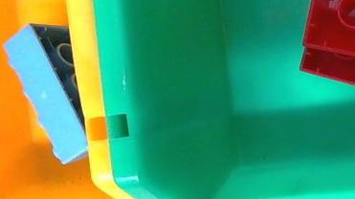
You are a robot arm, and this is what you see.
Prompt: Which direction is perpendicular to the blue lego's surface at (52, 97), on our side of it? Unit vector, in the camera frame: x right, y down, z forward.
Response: (-0.52, 0.11, -0.85)

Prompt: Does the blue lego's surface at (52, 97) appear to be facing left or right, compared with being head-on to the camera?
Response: left

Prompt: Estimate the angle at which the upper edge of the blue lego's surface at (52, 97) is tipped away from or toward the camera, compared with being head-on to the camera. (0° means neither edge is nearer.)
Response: 8 degrees toward the camera

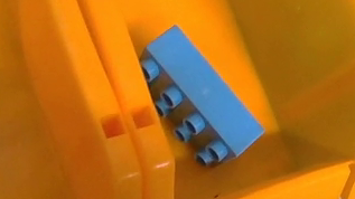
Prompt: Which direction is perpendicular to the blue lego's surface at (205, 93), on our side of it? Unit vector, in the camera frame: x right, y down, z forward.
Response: (0.31, -0.33, -0.89)

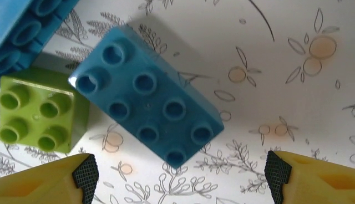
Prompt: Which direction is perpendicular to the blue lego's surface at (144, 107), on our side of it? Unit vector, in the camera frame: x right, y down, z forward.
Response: (0.00, 0.33, -0.94)

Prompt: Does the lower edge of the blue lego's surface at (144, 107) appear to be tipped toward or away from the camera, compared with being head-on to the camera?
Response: away from the camera

